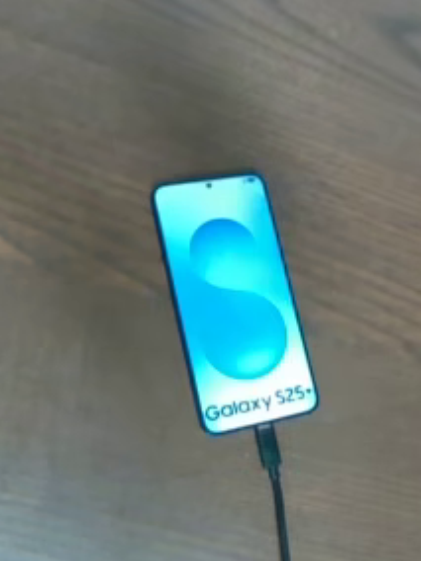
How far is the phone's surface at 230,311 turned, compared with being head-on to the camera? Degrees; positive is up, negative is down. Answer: 13
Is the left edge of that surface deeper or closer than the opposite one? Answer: Closer.
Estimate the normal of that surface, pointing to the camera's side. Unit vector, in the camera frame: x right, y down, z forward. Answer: x=0.20, y=-0.26, z=-0.95
